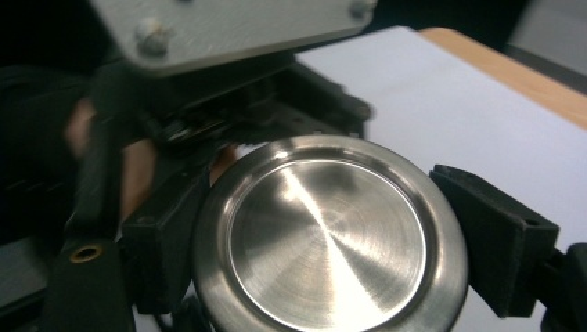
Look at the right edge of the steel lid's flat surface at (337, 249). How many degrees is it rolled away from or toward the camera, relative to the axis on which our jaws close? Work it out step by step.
Normal (right, down, forward): (-0.02, -0.51, -0.86)
Line between the fingertips: (1.00, 0.01, 0.01)
Result: Toward by 2°.
